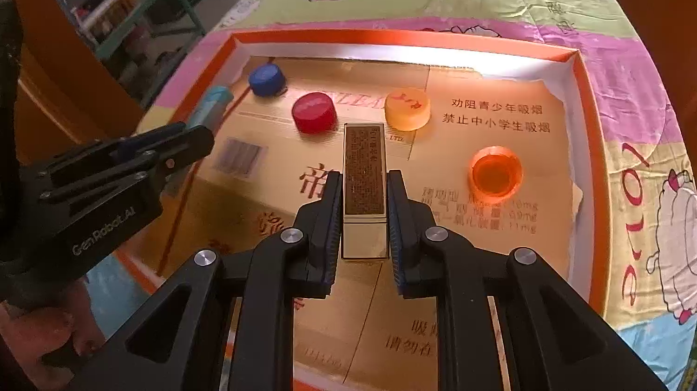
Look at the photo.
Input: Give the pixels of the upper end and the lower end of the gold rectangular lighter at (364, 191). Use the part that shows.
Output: (364, 122) and (365, 260)
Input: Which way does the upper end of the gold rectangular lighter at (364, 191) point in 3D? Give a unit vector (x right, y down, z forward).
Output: x=0.02, y=-0.95, z=0.31
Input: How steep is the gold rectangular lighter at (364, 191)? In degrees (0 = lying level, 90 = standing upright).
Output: 5 deg
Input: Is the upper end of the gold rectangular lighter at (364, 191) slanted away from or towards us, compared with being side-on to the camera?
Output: away
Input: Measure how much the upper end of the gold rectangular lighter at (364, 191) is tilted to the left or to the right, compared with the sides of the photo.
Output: 0 deg
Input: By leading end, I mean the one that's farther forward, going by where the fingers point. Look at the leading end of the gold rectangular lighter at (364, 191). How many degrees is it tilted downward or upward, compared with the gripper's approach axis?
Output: 39 deg up
